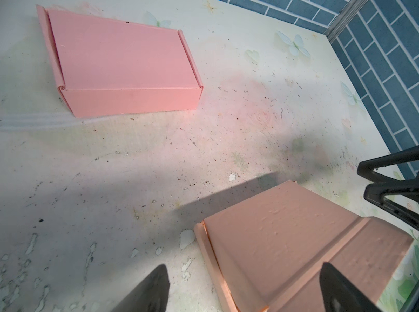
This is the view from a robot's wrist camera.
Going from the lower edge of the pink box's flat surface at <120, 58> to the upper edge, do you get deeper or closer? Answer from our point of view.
deeper
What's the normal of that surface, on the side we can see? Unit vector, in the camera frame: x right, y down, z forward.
(0.28, -0.42, -0.87)
